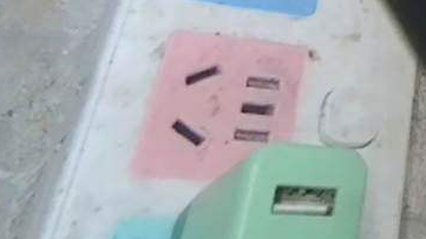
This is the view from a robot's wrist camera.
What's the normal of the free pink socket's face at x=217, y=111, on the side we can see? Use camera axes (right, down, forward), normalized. (0.25, -0.29, -0.92)
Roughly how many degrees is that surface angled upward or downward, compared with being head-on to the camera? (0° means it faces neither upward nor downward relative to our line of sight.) 18 degrees up.
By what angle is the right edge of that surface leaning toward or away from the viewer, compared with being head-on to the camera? 16 degrees away.
